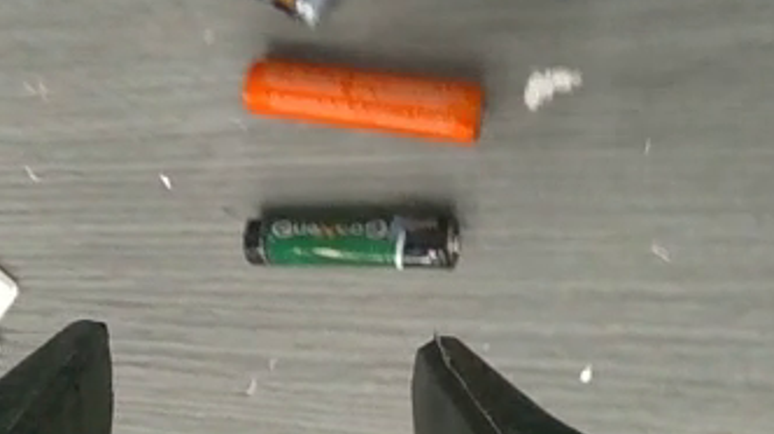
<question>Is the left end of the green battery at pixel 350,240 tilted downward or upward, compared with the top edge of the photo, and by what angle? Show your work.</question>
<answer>Ends: left 243,239; right 458,241
Result: upward by 1°</answer>
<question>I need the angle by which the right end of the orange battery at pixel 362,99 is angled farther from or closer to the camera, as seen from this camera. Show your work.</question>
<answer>Ends: right 482,113; left 243,86
Axis, left to right (right, down, forward): (0.96, 0.15, -0.22)
Result: closer to the camera by 15°</answer>
